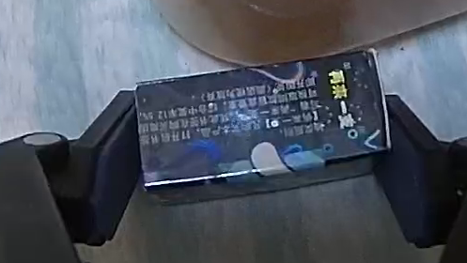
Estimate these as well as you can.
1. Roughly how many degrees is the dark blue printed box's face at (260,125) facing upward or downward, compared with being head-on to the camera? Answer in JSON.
{"direction": "up", "degrees": 15}
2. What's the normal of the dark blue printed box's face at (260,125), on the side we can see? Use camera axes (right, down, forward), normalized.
(-0.14, -0.25, -0.96)
